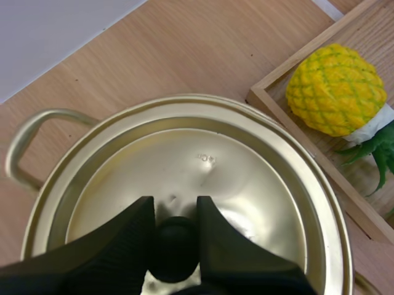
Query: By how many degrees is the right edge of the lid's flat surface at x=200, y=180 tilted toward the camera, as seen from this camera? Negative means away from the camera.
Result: 3
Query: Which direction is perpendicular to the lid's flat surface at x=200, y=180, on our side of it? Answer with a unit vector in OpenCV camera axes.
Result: x=-0.07, y=-0.16, z=-0.99
